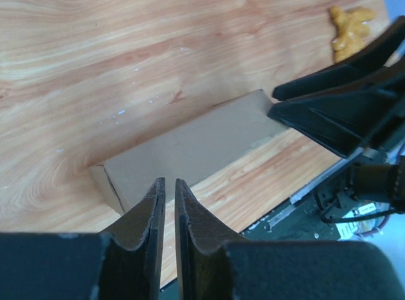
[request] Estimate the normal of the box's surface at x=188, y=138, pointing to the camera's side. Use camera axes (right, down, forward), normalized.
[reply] (0.27, -0.47, -0.84)
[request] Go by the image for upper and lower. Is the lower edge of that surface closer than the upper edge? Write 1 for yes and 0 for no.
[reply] 1
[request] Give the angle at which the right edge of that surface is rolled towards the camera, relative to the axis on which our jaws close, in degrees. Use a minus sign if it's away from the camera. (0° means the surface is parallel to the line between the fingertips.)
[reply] -9
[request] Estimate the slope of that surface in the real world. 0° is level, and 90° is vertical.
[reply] 29 deg
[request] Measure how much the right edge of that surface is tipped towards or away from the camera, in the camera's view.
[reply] away from the camera by 15 deg
